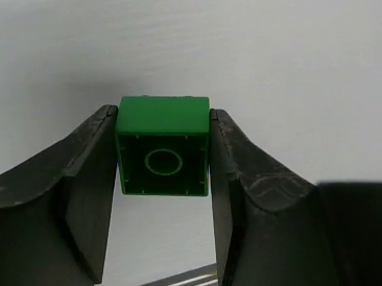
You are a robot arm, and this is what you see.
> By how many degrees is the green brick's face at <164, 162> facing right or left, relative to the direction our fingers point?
left by 2 deg
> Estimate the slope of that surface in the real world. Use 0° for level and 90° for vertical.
22 deg
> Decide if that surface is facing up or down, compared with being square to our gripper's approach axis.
up
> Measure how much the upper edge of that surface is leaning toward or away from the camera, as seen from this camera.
toward by 45 deg
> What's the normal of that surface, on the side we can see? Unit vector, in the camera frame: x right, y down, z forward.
(-0.03, 0.68, -0.73)
